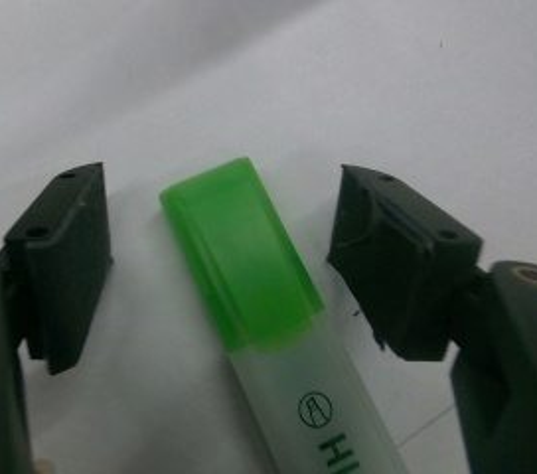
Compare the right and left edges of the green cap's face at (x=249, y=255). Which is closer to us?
left
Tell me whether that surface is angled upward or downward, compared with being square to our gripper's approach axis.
up
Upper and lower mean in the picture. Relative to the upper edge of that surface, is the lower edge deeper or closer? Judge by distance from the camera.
closer
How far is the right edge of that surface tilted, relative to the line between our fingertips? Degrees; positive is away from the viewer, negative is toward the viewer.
2
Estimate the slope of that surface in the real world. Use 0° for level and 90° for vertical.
2°
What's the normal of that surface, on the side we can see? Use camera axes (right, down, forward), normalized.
x=0.20, y=-0.23, z=-0.95
